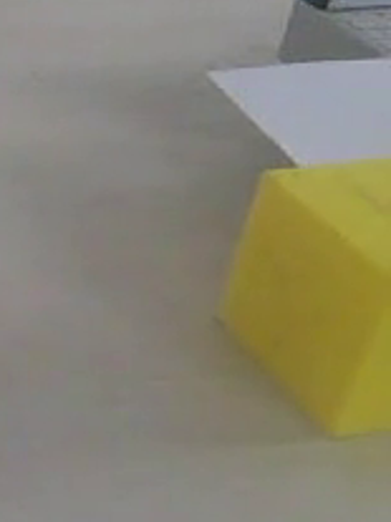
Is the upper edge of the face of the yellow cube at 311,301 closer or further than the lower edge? closer
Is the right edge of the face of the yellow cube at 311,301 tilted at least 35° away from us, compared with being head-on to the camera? no
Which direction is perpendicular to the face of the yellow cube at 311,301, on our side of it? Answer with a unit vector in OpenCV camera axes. [-0.82, 0.15, -0.55]
